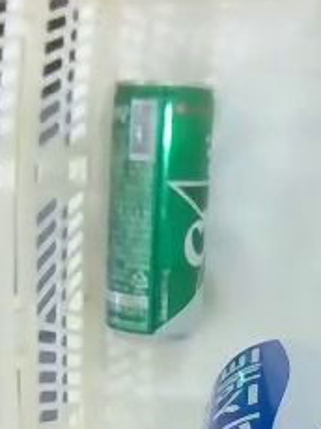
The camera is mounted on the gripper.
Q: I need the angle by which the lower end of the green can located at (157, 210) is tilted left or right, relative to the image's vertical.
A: 4 degrees left
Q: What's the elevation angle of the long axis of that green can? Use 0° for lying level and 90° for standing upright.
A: 1 degree
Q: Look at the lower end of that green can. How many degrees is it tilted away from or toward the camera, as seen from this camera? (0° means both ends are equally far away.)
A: 7 degrees away
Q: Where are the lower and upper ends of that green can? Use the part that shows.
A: (148, 335) and (168, 84)
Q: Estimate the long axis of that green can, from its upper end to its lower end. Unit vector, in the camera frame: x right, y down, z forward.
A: x=-0.07, y=0.99, z=0.13
